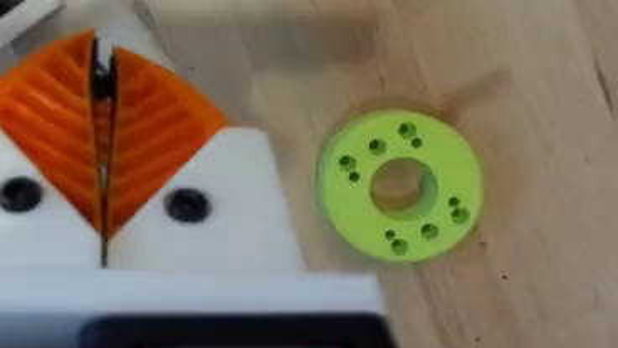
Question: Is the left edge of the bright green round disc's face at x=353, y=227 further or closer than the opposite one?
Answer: Closer.

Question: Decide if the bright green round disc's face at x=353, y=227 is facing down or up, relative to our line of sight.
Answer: Down.

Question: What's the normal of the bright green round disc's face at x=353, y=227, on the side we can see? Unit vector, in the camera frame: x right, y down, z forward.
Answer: [0.20, 0.24, -0.95]

